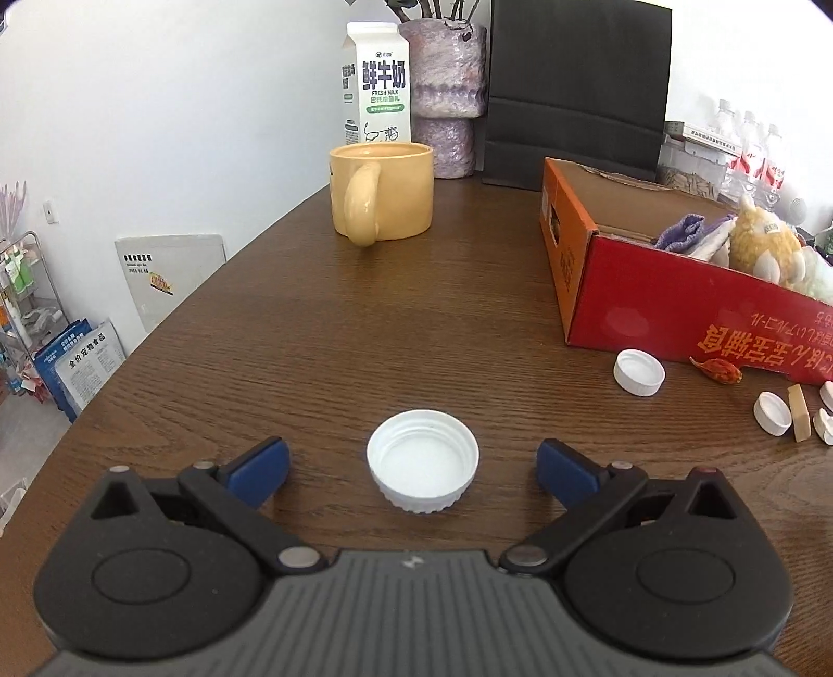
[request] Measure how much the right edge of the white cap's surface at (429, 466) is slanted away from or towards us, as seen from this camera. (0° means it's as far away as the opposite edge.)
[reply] 3° towards
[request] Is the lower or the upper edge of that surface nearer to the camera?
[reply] Lower
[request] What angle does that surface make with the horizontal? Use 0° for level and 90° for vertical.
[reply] 5°
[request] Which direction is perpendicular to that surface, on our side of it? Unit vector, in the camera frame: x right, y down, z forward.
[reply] [-0.06, -0.78, -0.62]
